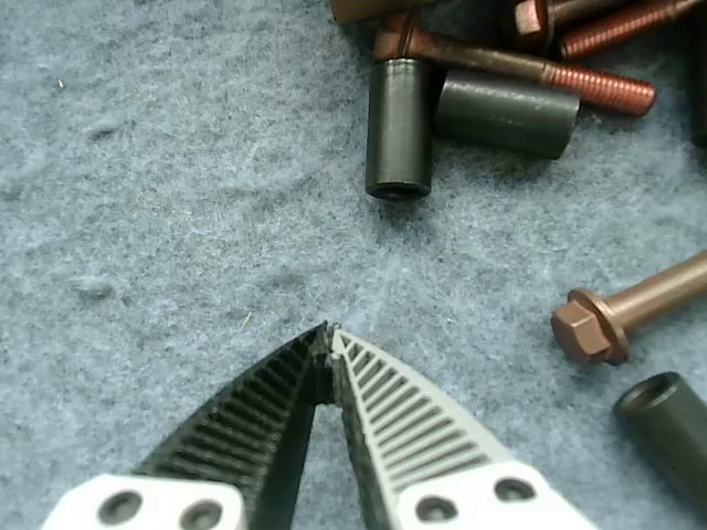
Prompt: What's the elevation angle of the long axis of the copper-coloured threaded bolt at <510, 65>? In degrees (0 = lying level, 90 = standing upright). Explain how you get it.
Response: Ends: left <378, 33>; right <655, 100>
Axis, right to left (right, down, forward): [-0.96, -0.28, 0.10]
Up: [-0.14, -0.13, -0.98]
Result: 4°

